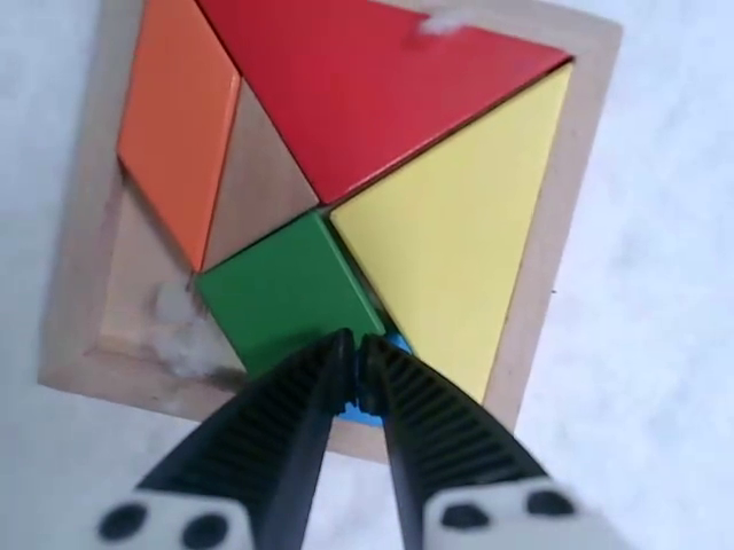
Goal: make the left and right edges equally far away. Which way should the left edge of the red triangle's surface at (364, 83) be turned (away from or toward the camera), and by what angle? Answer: 0°.
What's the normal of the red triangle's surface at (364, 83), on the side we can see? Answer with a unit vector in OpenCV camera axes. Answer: [0.00, 0.13, -0.99]
